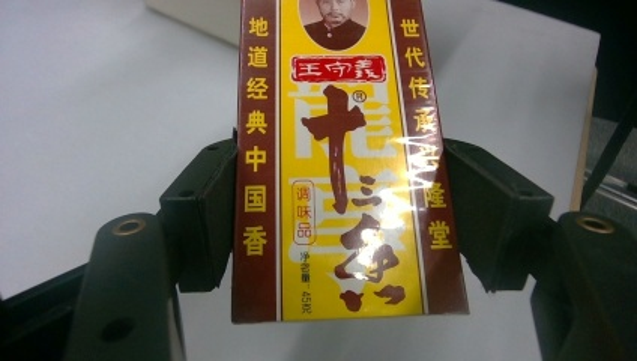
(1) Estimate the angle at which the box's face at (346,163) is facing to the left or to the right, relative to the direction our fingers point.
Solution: To the right by 4 deg
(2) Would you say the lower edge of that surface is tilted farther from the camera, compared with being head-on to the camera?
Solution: Nope
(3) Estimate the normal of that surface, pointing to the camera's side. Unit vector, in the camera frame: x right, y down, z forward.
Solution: x=0.05, y=-0.28, z=-0.96
